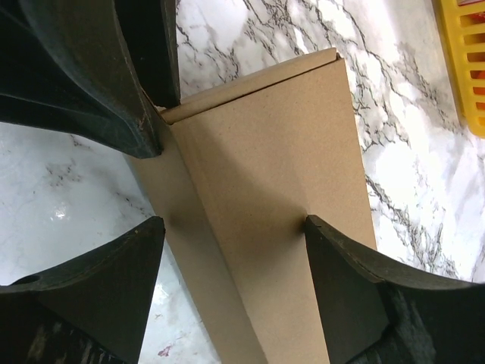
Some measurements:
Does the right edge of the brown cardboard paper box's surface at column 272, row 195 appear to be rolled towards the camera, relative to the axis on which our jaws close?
no
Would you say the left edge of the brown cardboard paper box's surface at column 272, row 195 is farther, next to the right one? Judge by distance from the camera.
no
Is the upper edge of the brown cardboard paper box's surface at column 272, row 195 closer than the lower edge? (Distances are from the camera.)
yes
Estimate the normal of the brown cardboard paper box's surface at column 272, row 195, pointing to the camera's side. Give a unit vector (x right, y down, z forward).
x=0.48, y=0.17, z=-0.86
